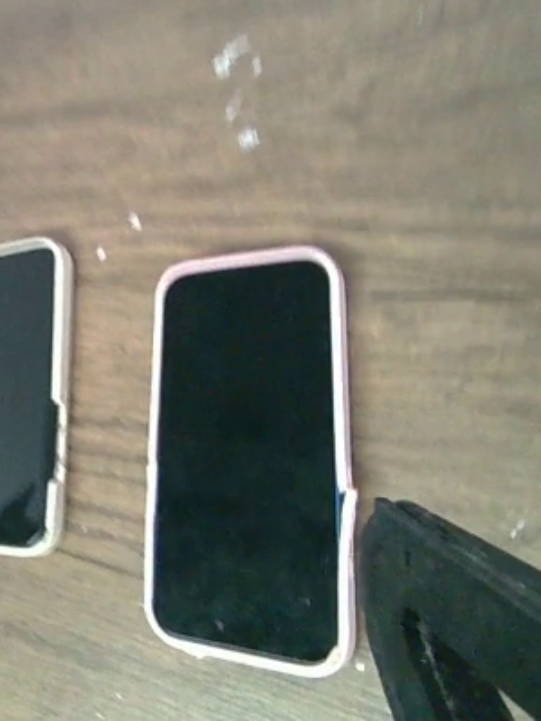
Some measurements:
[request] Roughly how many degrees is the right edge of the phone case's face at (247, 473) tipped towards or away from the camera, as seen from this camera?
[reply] 23° towards.
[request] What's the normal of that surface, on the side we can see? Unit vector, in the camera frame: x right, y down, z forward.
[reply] x=-0.36, y=-0.19, z=-0.91
